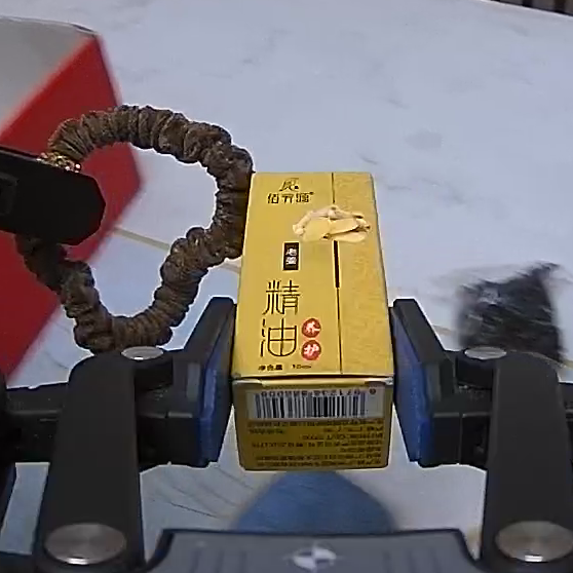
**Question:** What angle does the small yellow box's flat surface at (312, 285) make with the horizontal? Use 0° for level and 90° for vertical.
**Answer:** 8 degrees

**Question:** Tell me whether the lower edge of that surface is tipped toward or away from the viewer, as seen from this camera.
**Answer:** Toward

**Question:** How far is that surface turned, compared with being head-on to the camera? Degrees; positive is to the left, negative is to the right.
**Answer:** 4

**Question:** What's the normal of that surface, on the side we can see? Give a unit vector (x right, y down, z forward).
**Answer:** [-0.07, -0.73, -0.68]

